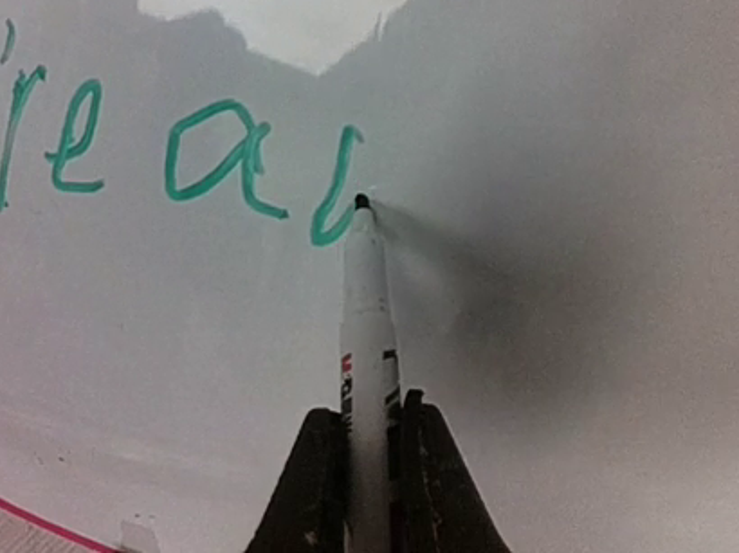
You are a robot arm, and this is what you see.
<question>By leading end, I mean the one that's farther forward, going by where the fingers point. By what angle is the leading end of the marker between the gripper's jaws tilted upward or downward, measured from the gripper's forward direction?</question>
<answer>7° down.</answer>
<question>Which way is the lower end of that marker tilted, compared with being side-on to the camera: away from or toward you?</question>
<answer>Toward.</answer>
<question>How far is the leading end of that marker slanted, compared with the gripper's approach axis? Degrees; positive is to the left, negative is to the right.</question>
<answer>1</answer>
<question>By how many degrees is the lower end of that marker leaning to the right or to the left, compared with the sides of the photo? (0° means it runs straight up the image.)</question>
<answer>1° right.</answer>
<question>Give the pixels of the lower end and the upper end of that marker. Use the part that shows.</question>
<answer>372,552 and 366,207</answer>
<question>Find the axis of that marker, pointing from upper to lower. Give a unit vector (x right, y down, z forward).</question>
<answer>[0.01, 0.56, -0.83]</answer>
